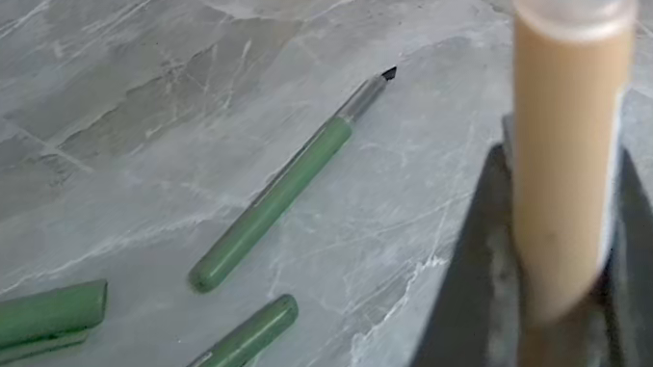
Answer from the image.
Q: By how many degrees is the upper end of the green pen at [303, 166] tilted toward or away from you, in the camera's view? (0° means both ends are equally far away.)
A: 27 deg away from me
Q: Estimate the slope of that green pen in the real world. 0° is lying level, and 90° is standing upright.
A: 0 deg
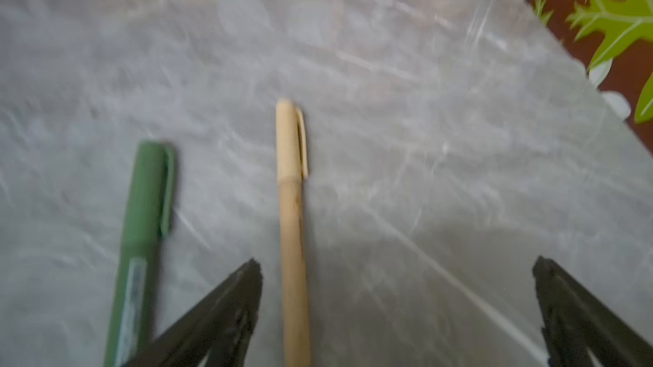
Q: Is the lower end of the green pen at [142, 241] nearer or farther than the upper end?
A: nearer
